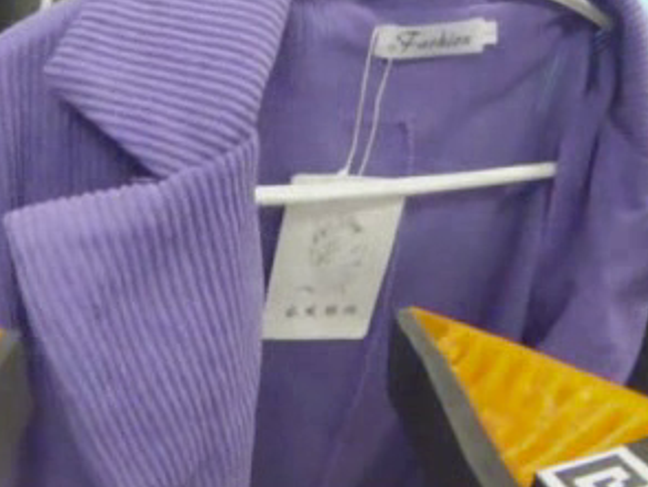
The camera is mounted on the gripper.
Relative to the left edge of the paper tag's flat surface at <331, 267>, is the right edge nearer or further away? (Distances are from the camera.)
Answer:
Further away
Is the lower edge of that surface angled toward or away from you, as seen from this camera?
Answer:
Away
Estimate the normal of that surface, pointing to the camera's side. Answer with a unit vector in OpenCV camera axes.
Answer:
[0.27, 0.55, -0.79]
